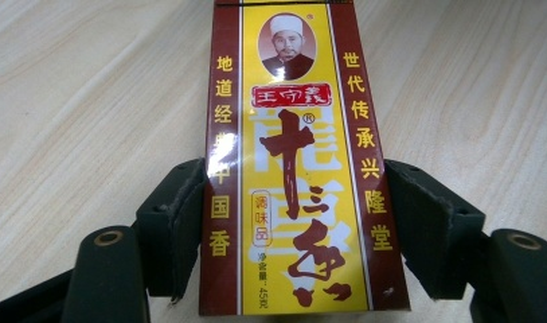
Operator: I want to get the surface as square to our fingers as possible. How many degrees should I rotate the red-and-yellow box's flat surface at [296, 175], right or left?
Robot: turn it right by 1°
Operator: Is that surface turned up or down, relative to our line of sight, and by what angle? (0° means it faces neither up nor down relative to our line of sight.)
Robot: up by 17°
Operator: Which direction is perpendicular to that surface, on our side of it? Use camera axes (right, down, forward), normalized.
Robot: [0.00, -0.34, -0.94]
